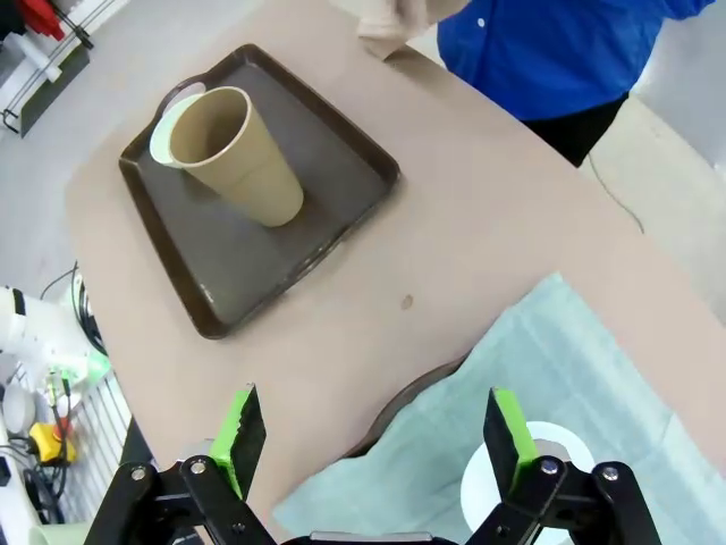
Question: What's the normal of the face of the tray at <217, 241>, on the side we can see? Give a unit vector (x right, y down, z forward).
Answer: [-0.25, -0.30, -0.92]

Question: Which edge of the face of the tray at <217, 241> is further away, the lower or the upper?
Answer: The upper edge

